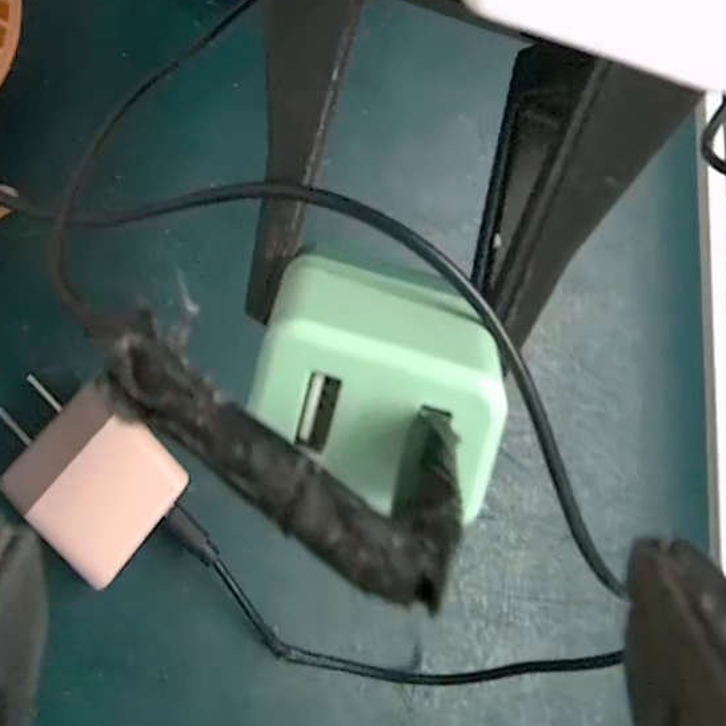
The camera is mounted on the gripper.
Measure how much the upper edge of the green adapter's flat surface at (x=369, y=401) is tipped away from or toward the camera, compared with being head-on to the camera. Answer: Toward the camera by 15 degrees
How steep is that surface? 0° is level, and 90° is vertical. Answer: 29 degrees
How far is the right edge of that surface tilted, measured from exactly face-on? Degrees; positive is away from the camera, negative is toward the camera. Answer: -3
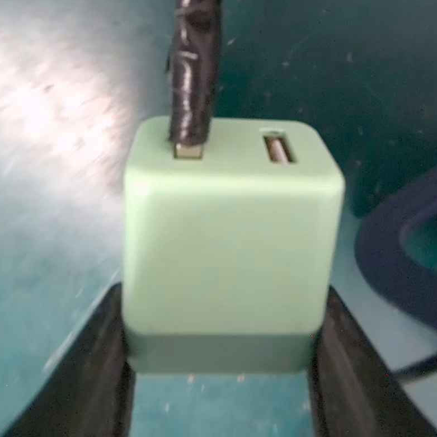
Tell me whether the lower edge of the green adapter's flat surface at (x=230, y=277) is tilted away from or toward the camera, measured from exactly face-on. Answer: Away from the camera
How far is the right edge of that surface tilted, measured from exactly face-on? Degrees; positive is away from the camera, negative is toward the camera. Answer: 6
